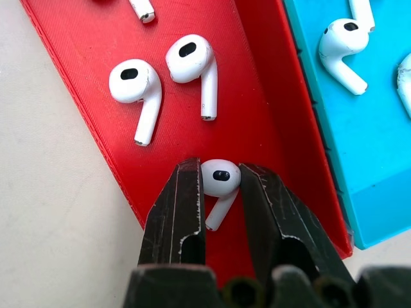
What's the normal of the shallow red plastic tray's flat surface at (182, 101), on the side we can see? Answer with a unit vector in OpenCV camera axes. (0.12, 0.21, -0.97)
